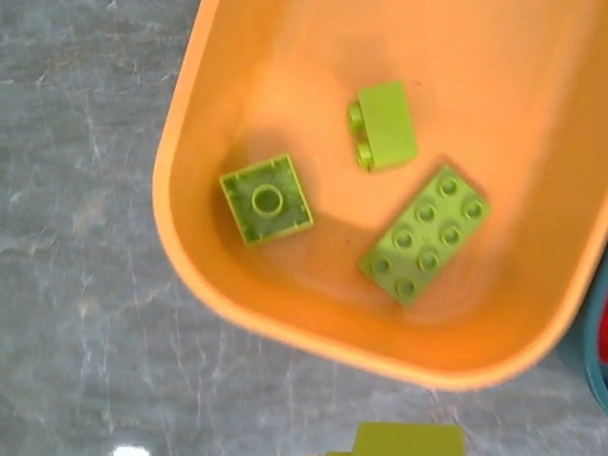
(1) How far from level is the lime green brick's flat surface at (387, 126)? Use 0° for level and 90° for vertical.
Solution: 2°
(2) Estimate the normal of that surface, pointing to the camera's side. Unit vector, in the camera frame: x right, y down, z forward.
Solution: x=-0.05, y=-0.02, z=-1.00
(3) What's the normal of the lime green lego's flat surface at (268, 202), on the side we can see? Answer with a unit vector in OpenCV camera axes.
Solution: x=-0.04, y=-0.03, z=-1.00
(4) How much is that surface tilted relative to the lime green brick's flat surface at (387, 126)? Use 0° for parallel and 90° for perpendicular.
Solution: 1°
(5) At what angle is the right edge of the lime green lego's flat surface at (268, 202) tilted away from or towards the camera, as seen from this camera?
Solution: Towards by 6°
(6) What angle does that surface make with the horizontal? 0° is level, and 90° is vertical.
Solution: 2°
